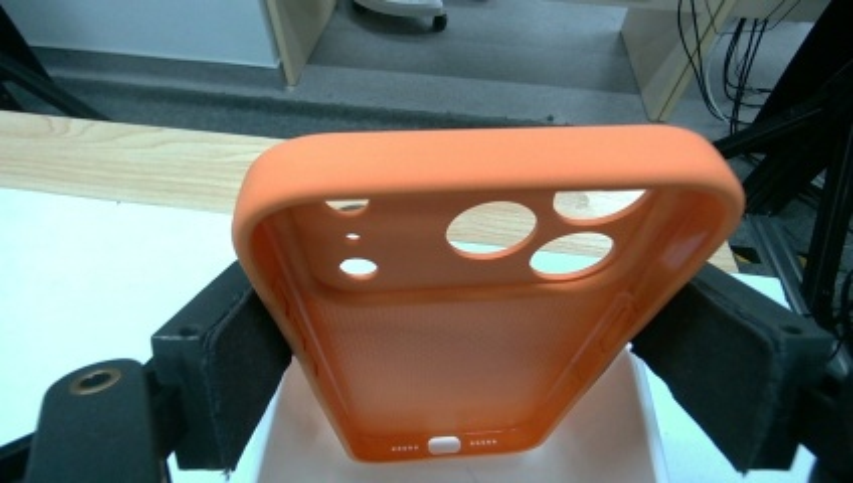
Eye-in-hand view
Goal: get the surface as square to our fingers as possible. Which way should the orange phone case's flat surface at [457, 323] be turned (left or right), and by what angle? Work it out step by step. Normal (right, down, forward): x=0.05, y=0.74, z=-0.67
Fingers: x=-0.01, y=-0.31, z=0.95
Result: Turn it 4 degrees left.
